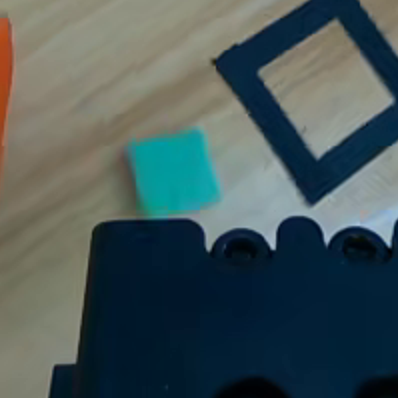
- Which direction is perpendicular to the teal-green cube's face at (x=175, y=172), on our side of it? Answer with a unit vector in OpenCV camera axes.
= [0.09, -0.10, -0.99]
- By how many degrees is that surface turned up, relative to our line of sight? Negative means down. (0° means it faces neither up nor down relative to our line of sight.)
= 8
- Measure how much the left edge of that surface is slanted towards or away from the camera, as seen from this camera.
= towards by 3°
